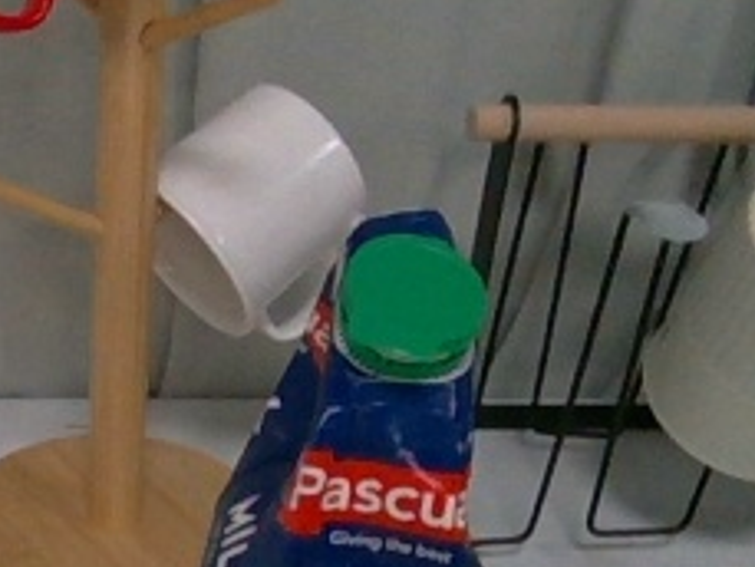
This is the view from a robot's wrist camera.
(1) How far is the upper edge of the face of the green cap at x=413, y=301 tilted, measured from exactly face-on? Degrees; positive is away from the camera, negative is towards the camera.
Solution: 35
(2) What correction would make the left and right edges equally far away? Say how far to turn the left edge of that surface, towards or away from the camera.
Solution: Turn it away from the camera by 6°
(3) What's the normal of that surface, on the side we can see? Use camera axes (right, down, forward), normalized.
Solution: x=0.06, y=-0.58, z=-0.82
